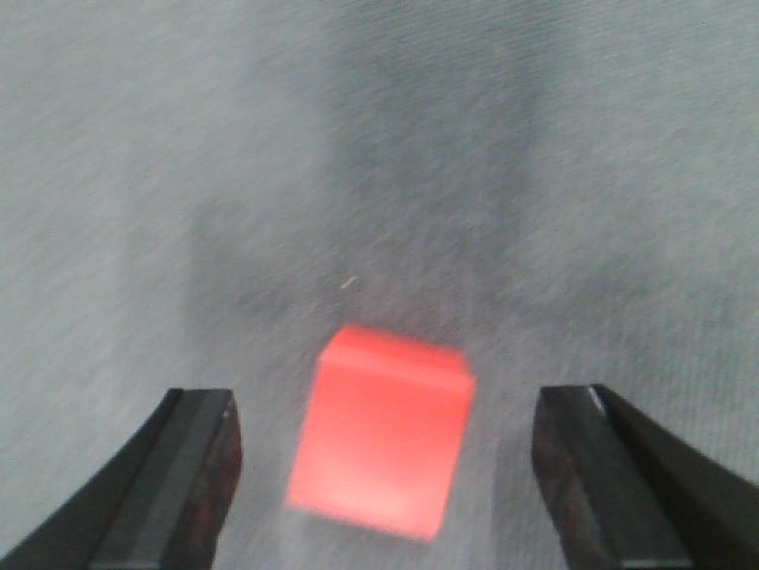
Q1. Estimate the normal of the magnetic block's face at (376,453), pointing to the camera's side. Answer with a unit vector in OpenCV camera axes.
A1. x=-0.06, y=0.03, z=-1.00

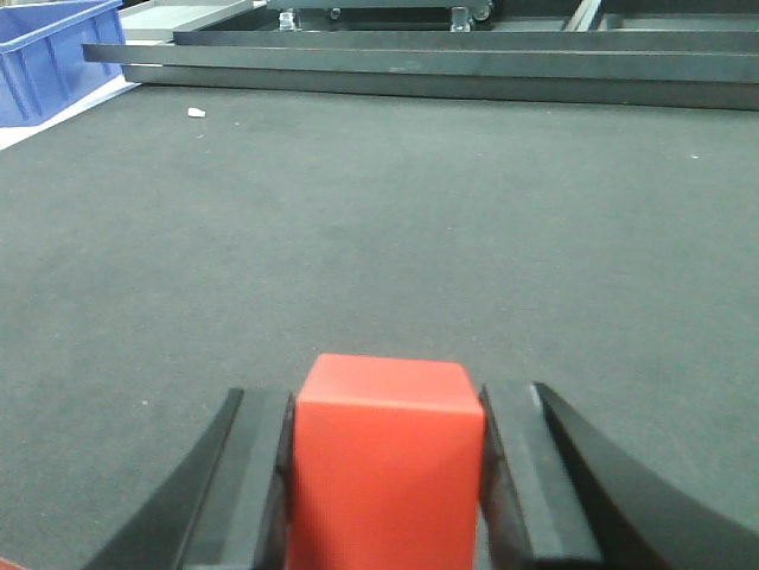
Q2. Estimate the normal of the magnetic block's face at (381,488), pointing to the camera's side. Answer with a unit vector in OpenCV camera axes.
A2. x=0.00, y=0.24, z=-0.97

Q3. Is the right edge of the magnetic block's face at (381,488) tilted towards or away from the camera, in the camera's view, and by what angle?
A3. 0 deg

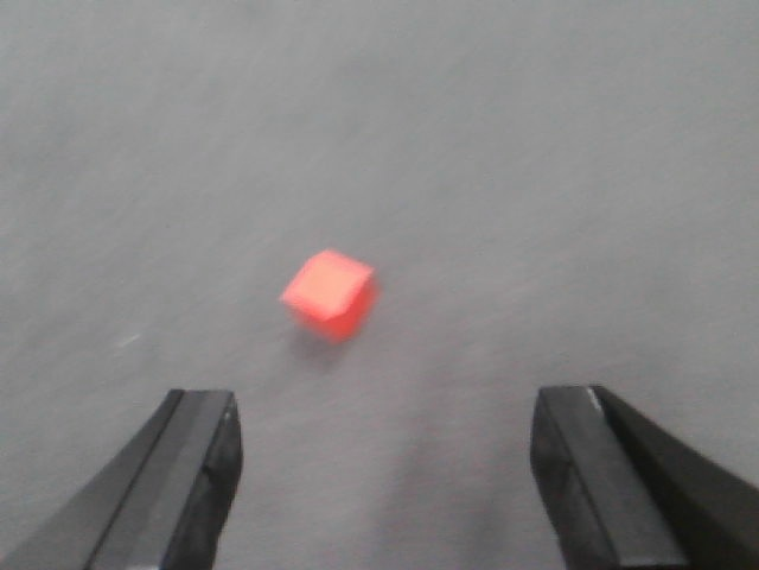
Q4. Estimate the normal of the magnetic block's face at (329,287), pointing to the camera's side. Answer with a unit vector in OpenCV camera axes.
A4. x=-0.08, y=-0.50, z=-0.86

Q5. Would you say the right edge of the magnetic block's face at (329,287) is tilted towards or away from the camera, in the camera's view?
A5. Towards

